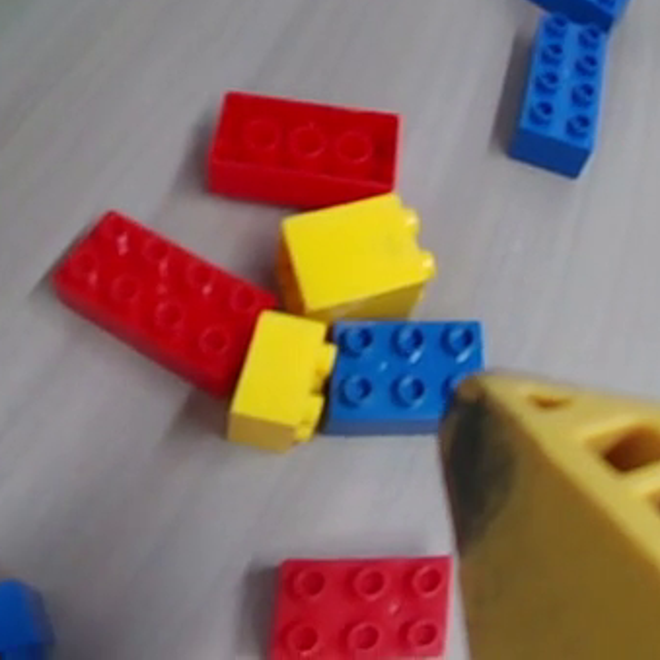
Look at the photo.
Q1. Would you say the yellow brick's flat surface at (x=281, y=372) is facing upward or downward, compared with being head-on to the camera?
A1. up

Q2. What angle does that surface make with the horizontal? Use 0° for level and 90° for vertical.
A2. 2°

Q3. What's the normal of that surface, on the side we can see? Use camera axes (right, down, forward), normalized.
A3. [0.14, -0.36, -0.92]

